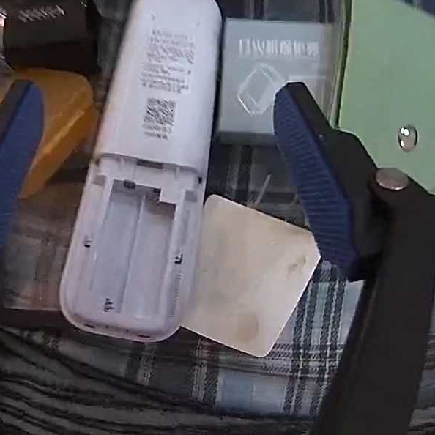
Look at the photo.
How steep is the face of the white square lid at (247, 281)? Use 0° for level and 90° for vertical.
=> 1 deg
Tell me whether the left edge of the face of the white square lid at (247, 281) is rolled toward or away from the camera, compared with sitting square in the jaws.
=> away from the camera
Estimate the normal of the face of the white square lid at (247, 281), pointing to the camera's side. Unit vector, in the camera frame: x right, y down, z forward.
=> x=-0.04, y=-0.08, z=-1.00
